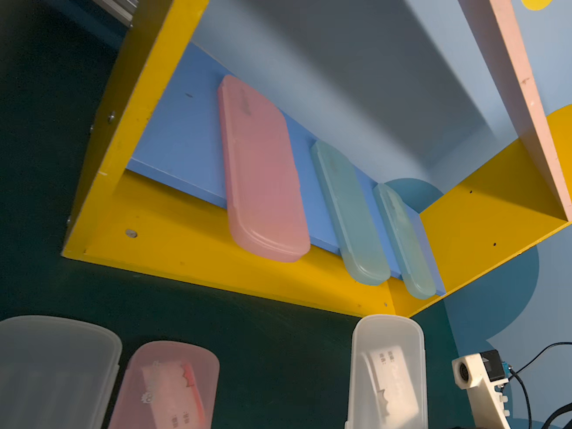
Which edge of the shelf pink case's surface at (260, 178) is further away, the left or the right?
Right.

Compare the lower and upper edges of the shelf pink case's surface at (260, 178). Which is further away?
Upper.

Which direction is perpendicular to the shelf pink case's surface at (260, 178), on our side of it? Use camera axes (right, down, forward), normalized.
[0.57, -0.53, -0.63]

